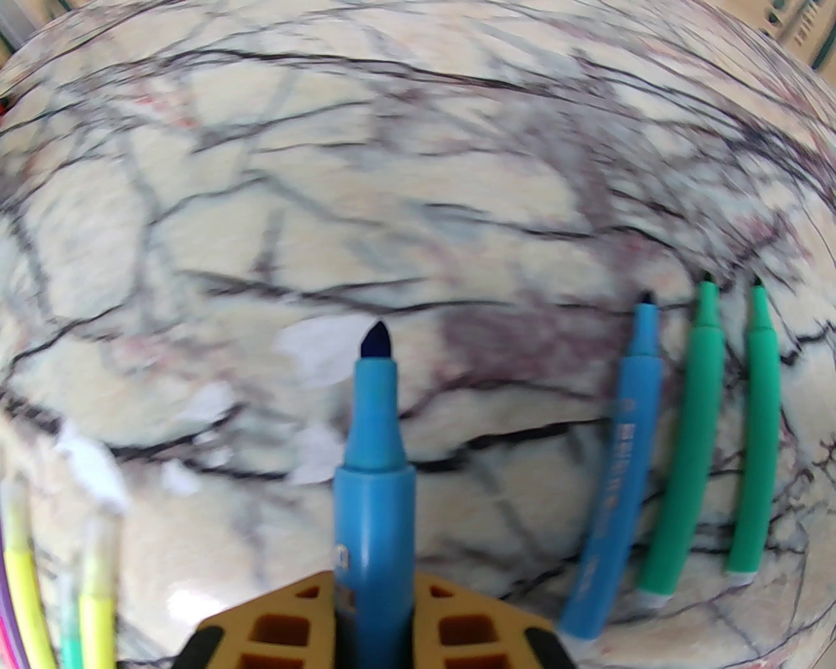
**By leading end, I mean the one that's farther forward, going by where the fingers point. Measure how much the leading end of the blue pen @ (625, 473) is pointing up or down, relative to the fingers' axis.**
49 degrees up

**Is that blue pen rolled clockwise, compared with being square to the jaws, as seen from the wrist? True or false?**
true

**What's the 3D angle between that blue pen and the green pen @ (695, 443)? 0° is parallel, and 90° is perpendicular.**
3 degrees

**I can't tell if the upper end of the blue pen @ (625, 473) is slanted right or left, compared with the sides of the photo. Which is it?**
right

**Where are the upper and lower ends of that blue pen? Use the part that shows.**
(645, 293) and (574, 643)

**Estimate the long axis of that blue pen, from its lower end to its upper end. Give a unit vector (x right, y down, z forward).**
(0.23, -0.94, 0.27)

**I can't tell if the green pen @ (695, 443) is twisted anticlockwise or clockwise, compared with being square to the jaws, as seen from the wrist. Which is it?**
clockwise

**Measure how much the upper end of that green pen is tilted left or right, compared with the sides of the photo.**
10 degrees right

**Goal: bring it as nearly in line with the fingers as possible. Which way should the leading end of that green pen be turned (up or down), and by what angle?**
turn it 49 degrees down

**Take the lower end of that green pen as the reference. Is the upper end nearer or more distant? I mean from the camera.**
more distant

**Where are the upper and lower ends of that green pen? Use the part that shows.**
(706, 272) and (648, 607)

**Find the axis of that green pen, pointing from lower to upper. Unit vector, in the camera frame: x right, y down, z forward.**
(0.27, -0.92, 0.27)

